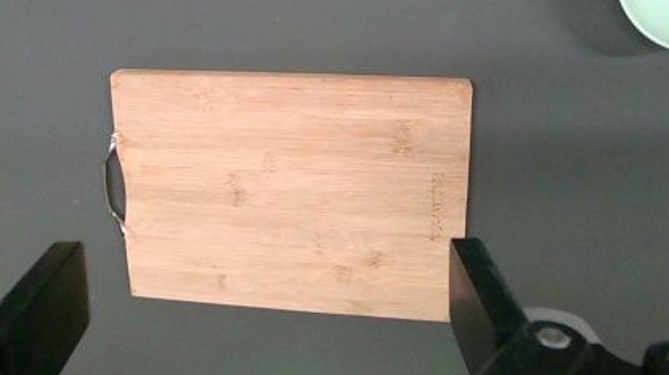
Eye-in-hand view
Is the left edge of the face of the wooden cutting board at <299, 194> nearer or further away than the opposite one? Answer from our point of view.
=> further away
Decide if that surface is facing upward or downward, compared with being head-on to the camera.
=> downward
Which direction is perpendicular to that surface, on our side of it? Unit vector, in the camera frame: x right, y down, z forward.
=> (-0.12, 0.43, -0.89)
